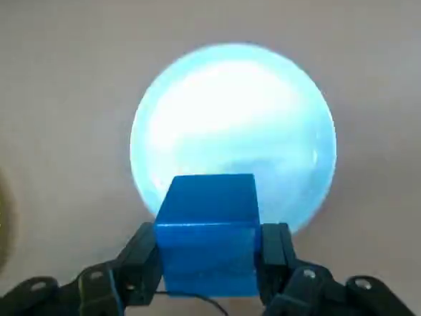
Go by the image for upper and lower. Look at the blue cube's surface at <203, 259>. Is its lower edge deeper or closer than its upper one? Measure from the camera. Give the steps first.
Normal (right, down, forward): (-0.10, 0.37, -0.93)
Result: Deeper.
